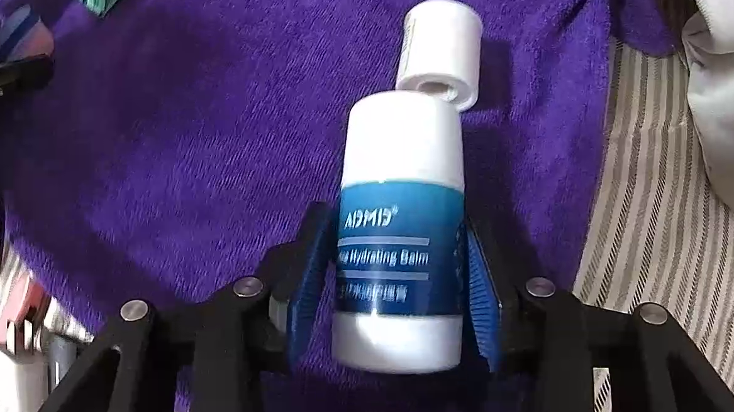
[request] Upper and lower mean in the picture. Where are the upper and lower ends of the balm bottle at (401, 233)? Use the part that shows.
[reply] (404, 91) and (396, 373)
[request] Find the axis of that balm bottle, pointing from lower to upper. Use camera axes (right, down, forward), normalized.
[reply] [0.06, -0.98, 0.21]
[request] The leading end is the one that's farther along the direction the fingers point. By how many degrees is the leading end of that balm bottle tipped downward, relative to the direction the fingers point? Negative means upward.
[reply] -49
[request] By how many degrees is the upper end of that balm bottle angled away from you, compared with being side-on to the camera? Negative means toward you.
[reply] 10
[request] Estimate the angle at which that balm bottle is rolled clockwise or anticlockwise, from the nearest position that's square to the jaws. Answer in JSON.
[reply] {"direction": "clockwise", "degrees": 2}
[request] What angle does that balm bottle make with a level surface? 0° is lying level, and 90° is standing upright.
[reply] 0 deg.
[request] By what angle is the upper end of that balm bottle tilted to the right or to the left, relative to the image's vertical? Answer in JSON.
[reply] {"direction": "right", "degrees": 2}
